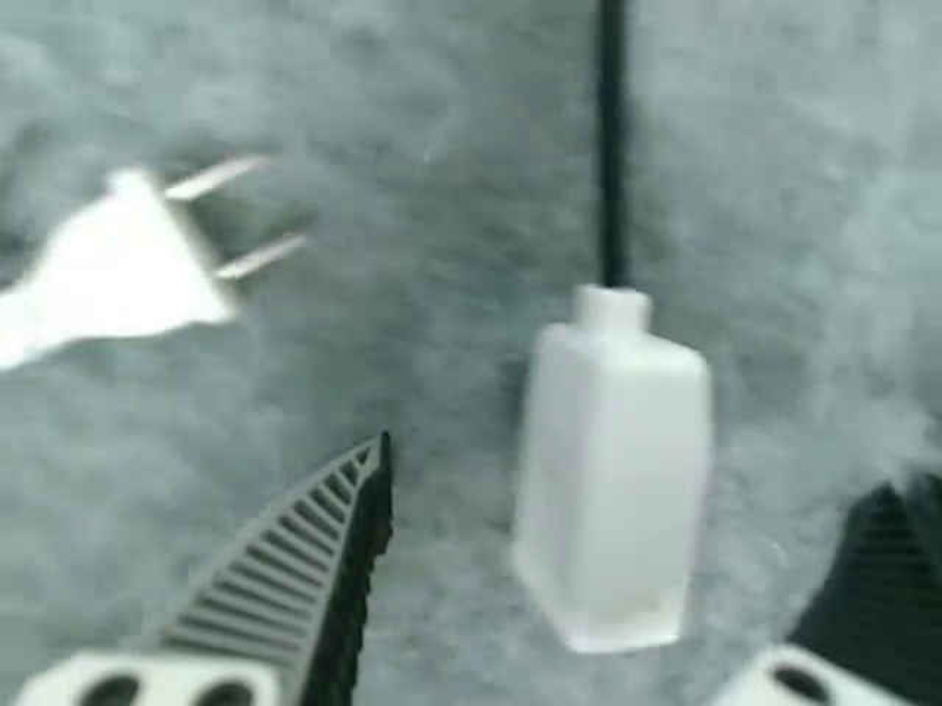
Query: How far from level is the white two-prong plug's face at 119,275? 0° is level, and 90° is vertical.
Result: 1 deg.
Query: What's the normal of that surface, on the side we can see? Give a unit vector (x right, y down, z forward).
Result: x=0.25, y=0.19, z=-0.95
